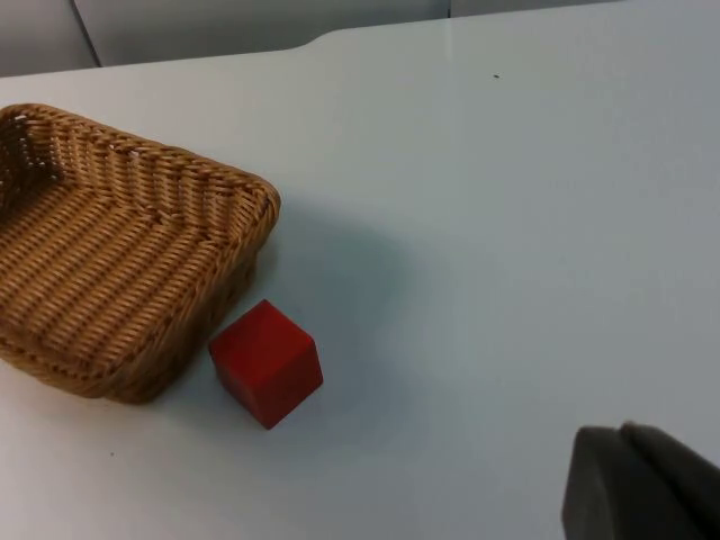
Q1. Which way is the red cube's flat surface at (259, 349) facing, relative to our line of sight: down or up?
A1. Up.

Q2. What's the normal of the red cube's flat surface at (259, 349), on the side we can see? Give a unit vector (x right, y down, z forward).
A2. (-0.08, -0.66, -0.75)

